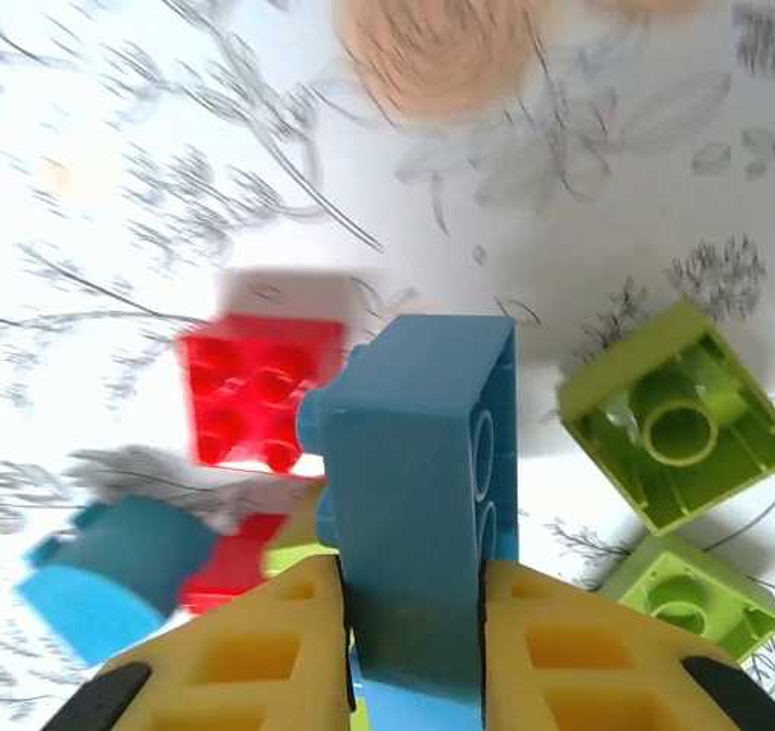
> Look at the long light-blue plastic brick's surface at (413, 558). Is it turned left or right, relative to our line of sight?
Left
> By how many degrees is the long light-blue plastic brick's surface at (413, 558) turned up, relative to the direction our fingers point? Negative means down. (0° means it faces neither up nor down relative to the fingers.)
2
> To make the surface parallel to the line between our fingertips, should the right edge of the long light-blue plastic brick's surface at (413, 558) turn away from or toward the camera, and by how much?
Turn it 14° away from the camera
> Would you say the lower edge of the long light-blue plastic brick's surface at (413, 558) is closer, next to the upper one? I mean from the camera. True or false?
False
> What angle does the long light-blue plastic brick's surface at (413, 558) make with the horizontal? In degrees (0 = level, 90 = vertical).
5°
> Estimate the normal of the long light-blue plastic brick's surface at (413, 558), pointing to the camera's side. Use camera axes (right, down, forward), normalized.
[-0.27, 0.39, -0.88]
